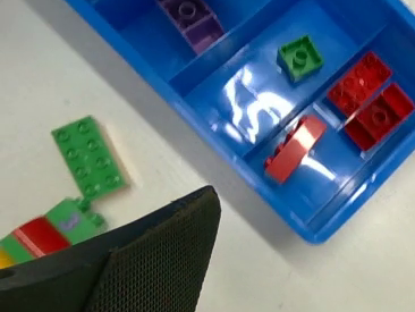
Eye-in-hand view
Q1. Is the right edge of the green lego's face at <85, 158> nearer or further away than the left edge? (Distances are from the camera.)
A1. Nearer

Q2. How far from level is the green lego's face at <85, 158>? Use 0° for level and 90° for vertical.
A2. 1°

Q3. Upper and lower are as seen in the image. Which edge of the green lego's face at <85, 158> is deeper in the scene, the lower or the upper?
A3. Upper

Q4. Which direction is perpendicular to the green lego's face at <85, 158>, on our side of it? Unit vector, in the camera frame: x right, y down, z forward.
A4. [-0.09, -0.14, -0.99]

